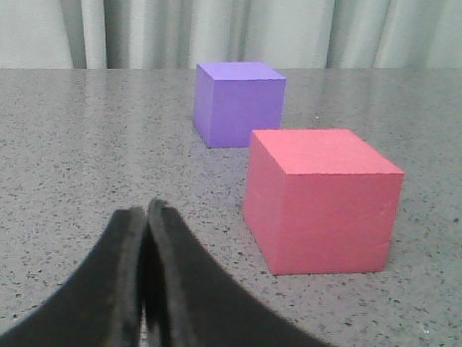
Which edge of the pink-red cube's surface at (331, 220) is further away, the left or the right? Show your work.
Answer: Normal (right, down, forward): [0.20, 0.45, -0.87]
Result: Right.
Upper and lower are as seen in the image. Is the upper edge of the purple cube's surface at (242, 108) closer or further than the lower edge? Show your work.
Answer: Normal (right, down, forward): [0.26, 0.44, -0.86]
Result: Closer.
